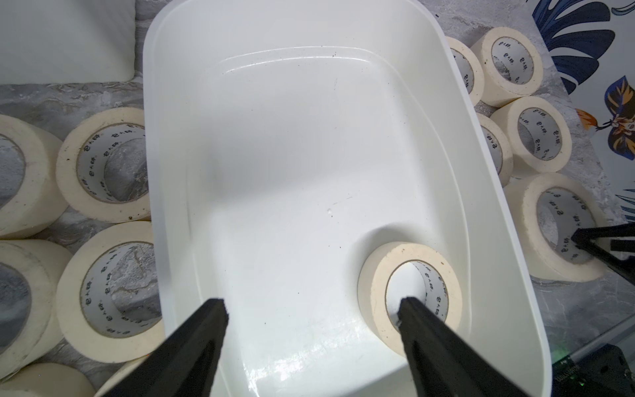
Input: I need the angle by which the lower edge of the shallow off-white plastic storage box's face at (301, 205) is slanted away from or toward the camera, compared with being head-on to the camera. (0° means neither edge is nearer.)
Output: 6° toward
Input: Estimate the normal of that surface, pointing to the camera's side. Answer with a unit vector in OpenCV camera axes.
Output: (0.20, -0.14, -0.97)
